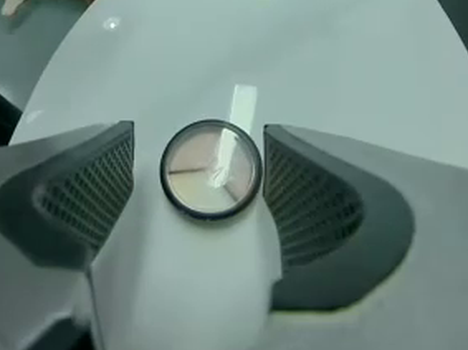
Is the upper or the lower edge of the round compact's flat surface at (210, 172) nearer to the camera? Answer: The lower edge
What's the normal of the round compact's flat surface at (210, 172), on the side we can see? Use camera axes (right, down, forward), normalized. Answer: [0.00, -0.20, -0.98]
